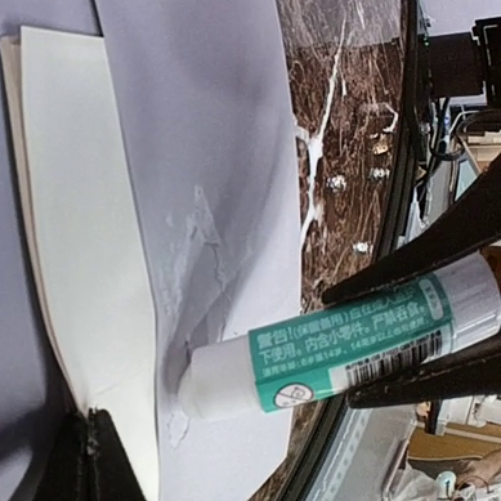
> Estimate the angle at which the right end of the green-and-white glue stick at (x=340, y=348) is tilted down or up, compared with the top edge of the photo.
19° up
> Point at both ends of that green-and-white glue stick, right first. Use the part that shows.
(x=497, y=284) and (x=179, y=391)
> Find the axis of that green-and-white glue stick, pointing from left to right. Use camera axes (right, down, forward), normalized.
[0.94, -0.32, -0.12]
